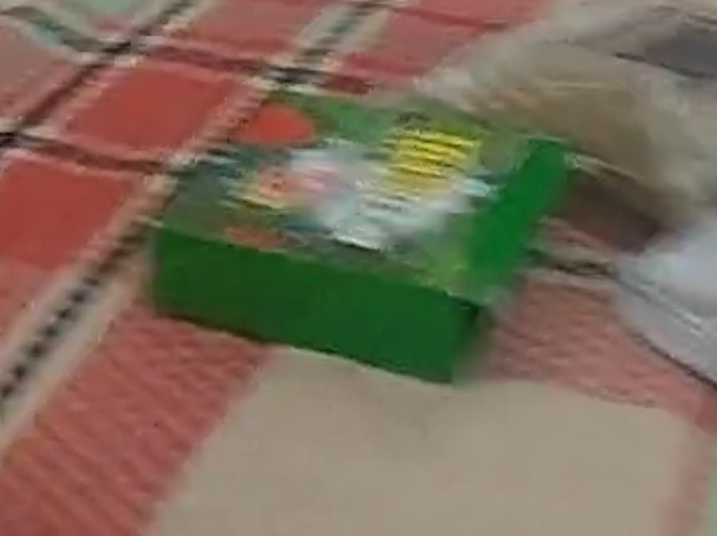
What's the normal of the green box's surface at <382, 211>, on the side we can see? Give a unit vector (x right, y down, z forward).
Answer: (-0.03, -0.81, -0.58)
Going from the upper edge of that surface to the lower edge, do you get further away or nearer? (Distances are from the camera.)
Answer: Nearer
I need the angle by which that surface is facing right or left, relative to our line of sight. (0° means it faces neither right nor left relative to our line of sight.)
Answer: Left by 2 deg
